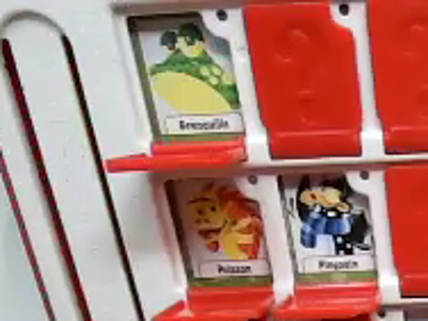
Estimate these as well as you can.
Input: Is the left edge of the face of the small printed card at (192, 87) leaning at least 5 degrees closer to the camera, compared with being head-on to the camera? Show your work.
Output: Normal (right, down, forward): (-0.30, 0.14, -0.94)
Result: no
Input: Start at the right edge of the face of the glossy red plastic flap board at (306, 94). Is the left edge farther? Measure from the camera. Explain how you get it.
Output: Normal (right, down, forward): (-0.27, 0.09, -0.96)
Result: yes
